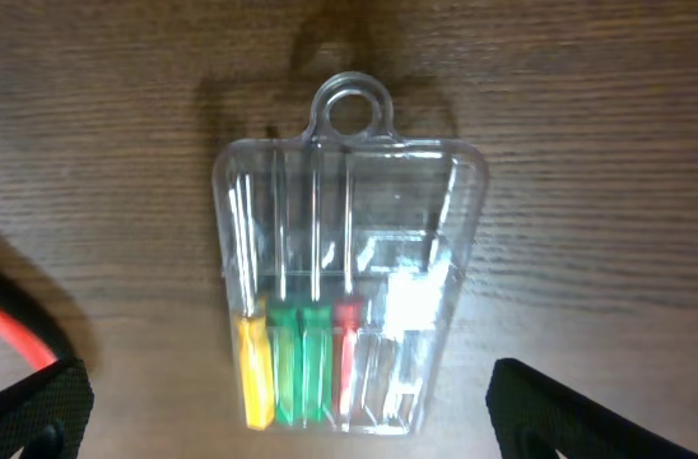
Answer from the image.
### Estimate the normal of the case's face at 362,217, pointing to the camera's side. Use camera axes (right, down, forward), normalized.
(0.10, 0.48, -0.87)

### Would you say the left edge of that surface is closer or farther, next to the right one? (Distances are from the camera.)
Closer.

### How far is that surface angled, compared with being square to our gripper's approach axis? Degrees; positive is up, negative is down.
-4

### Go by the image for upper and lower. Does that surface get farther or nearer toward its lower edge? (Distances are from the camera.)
Farther.

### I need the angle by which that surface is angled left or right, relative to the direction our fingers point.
1° left.

